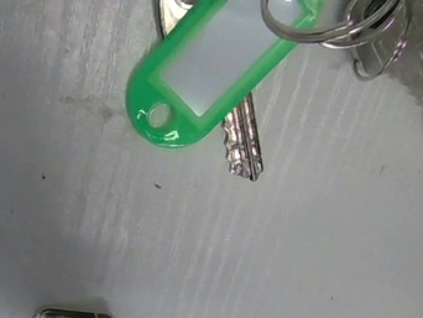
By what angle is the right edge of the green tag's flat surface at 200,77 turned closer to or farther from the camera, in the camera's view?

21° farther

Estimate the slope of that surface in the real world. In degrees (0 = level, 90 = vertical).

7°

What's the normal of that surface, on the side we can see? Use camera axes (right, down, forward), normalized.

(0.38, 0.24, -0.89)

